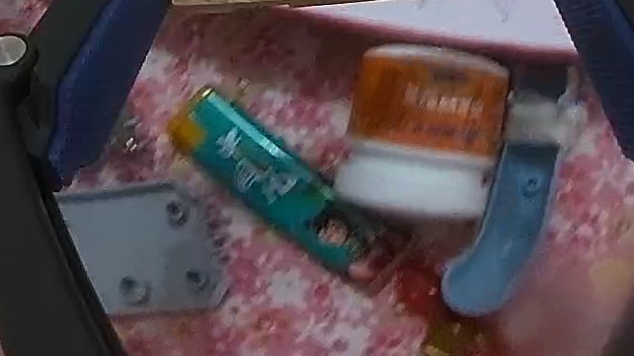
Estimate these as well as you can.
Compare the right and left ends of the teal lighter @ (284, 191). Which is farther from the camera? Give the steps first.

Ends: right (390, 270); left (185, 102)
Axis, left to right (right, down, forward): [0.75, 0.65, -0.12]
Result: left

